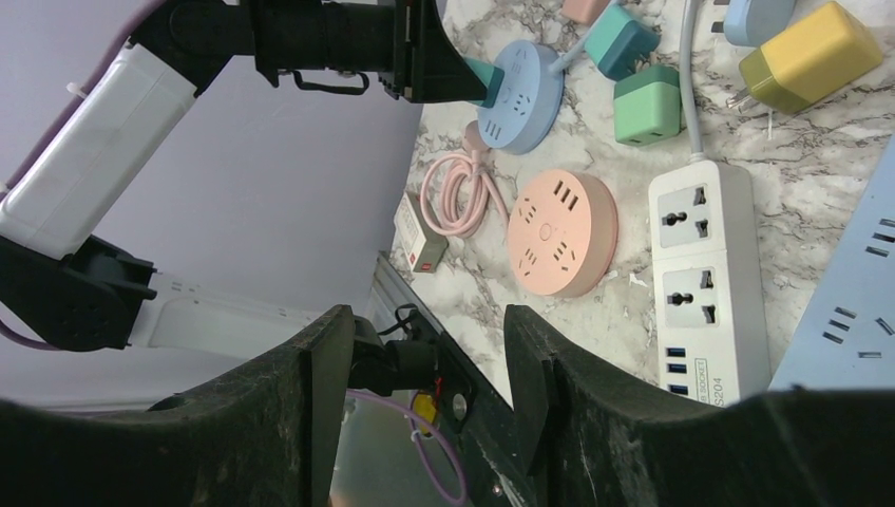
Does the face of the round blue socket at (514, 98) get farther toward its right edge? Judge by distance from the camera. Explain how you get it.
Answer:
Normal (right, down, forward): x=-0.88, y=-0.10, z=-0.46
Result: No.
